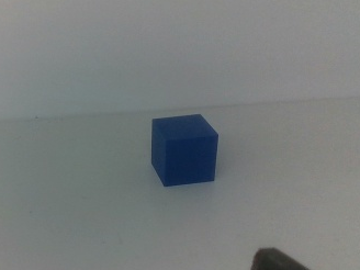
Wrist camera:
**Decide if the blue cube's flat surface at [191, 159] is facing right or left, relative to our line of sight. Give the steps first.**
Normal (right, down, forward): (0.29, 0.48, -0.83)
Result: Right

